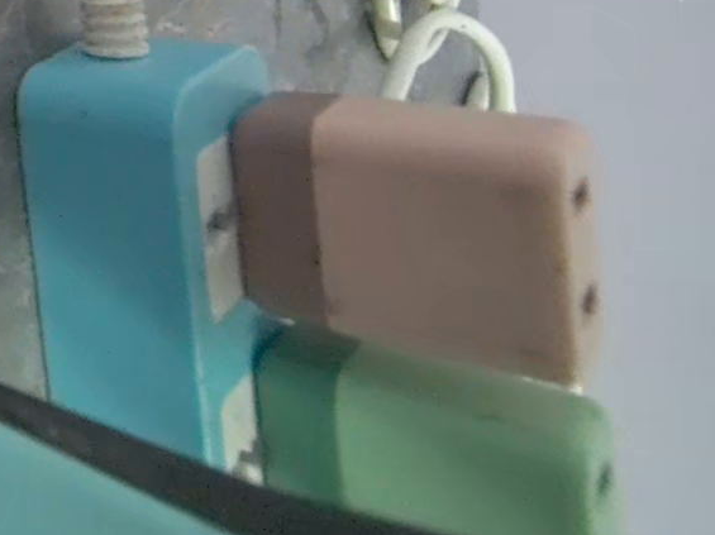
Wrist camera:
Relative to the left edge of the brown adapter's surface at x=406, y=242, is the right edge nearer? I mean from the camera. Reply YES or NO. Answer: YES
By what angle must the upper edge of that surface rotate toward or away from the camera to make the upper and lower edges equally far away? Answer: turn it away from the camera by 22 degrees
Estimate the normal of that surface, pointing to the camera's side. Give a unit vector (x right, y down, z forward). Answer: (-0.28, 0.38, -0.88)
